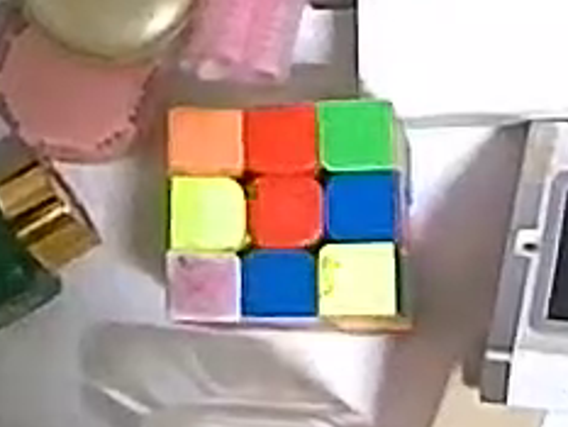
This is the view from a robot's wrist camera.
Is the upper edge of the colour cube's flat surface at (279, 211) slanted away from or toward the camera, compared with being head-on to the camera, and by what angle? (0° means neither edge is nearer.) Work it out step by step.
Normal (right, down, forward): [-0.15, -0.13, -0.98]
Result: 7 degrees away.
